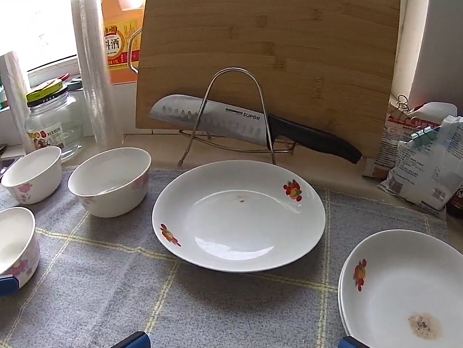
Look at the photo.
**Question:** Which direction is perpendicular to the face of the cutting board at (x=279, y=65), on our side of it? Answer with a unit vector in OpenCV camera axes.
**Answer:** (-0.22, 0.22, -0.95)

